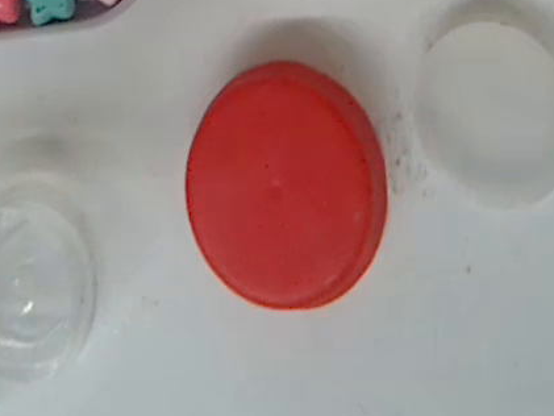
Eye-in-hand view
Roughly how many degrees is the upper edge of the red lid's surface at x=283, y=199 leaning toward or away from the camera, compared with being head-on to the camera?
5 degrees toward the camera.
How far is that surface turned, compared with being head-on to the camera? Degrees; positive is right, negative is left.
-7
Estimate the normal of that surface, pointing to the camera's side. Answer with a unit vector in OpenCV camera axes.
(-0.13, 0.09, -0.99)
